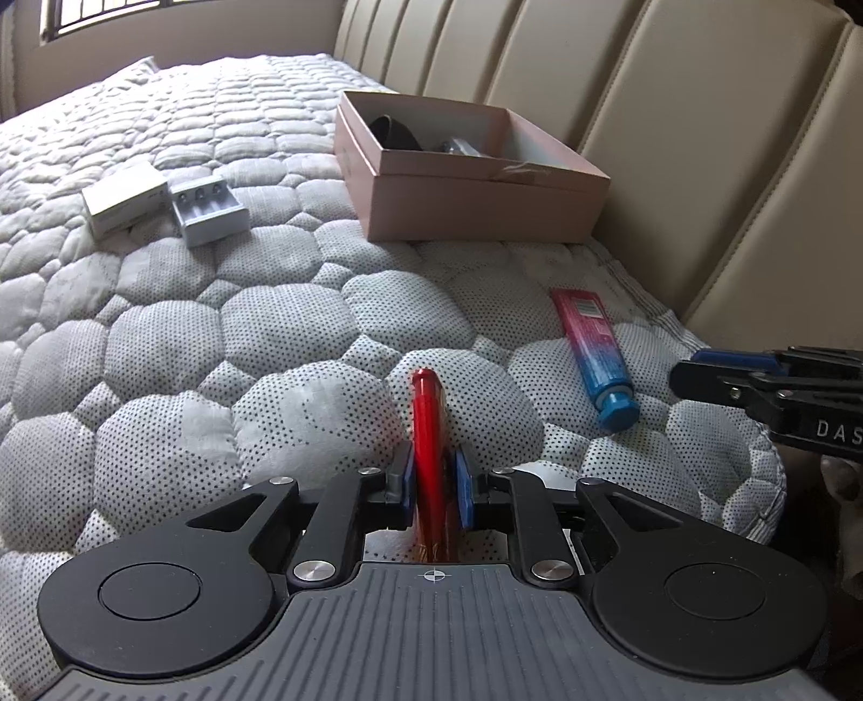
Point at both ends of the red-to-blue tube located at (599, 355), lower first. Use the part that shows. (624, 430) and (571, 281)
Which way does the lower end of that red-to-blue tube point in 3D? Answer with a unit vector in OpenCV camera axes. (-0.05, 0.68, -0.73)
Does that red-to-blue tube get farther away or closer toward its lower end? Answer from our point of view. closer
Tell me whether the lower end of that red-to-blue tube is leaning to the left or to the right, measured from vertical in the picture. to the right
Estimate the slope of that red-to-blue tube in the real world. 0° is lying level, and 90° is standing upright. 3°
